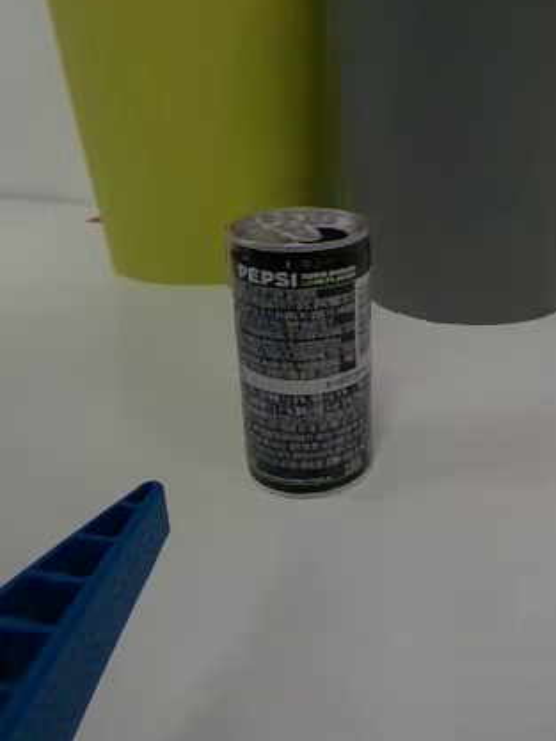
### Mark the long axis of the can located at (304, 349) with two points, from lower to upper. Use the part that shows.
(313, 492) and (295, 209)

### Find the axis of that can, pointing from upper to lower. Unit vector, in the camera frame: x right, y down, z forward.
(0.08, 0.89, 0.46)

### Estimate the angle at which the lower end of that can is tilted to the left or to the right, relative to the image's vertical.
4 degrees right.

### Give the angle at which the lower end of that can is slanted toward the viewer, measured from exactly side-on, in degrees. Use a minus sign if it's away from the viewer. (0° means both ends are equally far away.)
-27

